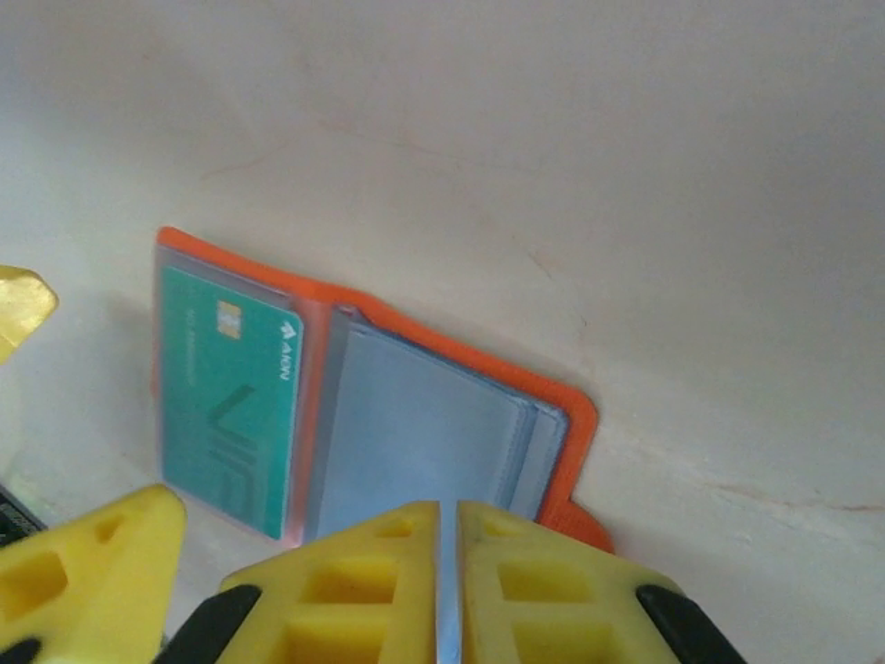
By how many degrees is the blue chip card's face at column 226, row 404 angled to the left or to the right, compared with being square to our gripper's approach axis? 27 degrees left
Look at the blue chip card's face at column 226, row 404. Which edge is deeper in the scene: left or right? Left
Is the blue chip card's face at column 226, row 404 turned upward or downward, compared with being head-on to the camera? Down
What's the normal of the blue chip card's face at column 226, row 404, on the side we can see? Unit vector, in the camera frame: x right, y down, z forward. x=-0.46, y=0.28, z=-0.85
